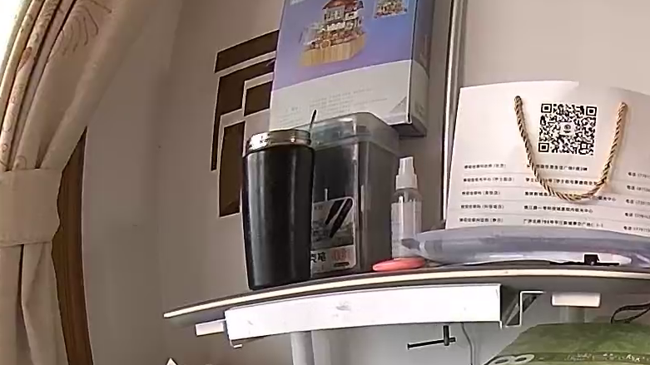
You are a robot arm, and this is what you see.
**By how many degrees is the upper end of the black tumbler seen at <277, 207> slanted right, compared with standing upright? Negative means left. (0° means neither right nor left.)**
1

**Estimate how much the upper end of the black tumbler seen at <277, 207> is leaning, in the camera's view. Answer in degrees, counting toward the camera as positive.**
-6

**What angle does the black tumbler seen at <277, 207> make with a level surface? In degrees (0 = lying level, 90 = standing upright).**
88 deg

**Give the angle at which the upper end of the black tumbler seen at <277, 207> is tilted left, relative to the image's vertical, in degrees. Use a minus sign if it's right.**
0

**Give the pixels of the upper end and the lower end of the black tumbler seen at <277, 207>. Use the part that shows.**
<279, 129> and <279, 285>

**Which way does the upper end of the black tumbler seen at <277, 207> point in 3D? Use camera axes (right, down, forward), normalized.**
x=-0.04, y=-0.99, z=0.14

